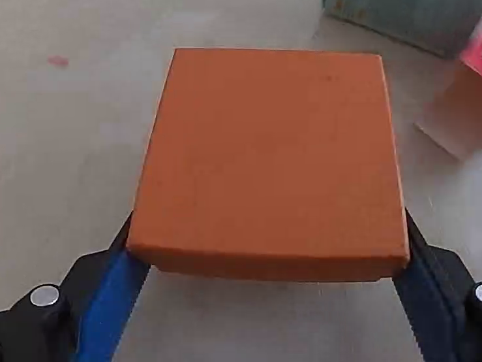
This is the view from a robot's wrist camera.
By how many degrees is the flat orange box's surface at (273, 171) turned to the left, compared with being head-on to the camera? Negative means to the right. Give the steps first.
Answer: Normal (right, down, forward): x=-0.07, y=-0.48, z=-0.87
Result: 0
